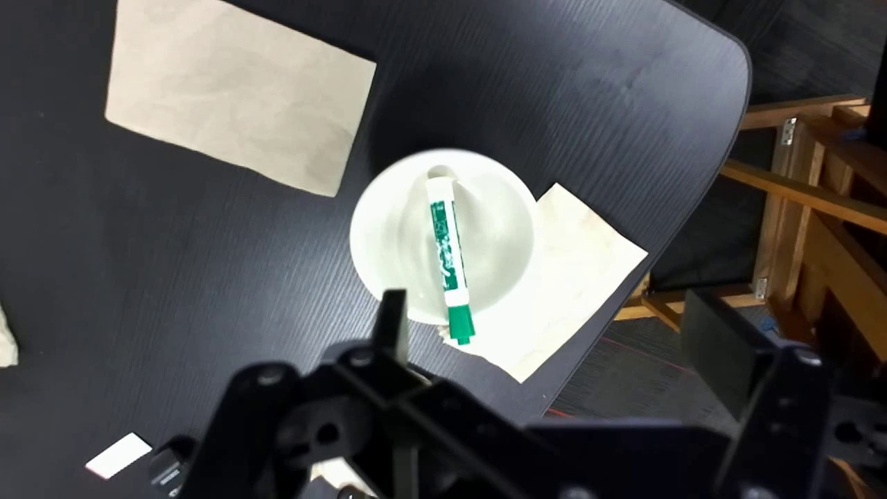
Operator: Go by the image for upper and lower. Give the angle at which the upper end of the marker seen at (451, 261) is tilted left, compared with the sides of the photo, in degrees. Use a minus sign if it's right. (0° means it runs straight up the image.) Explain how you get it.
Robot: Ends: upper (437, 177); lower (464, 345)
Result: 9
